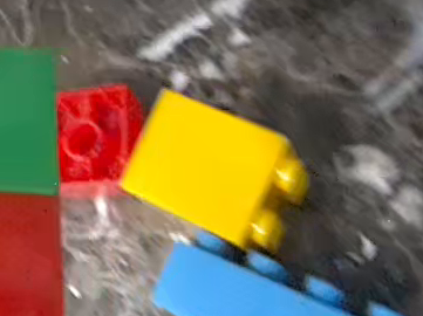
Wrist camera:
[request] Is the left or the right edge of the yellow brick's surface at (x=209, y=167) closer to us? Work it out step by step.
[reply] Normal (right, down, forward): (-0.19, -0.20, -0.96)
Result: the right edge
